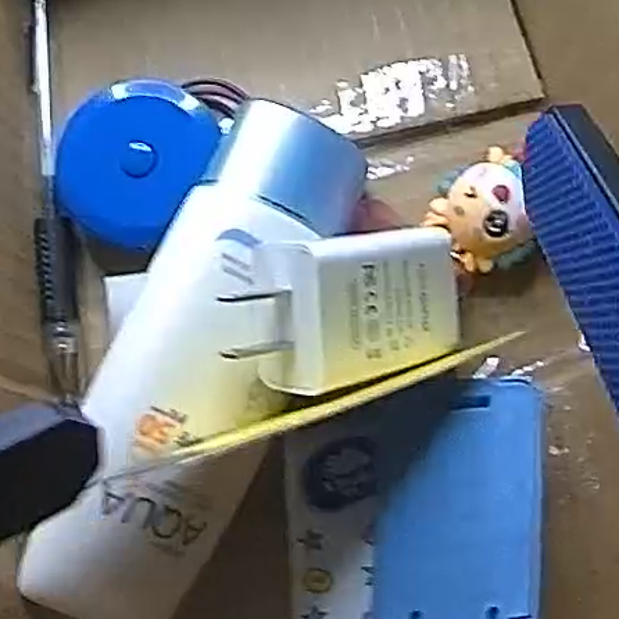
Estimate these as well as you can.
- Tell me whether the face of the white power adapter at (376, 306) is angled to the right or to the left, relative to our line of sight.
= right
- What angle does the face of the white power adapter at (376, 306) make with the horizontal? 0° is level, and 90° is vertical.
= 39°
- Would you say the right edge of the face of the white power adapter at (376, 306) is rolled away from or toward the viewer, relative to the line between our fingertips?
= away
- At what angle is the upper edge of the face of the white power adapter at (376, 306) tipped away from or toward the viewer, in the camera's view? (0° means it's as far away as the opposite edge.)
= away by 1°
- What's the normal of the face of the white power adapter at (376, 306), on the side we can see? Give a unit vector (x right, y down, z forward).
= [0.54, 0.01, -0.84]
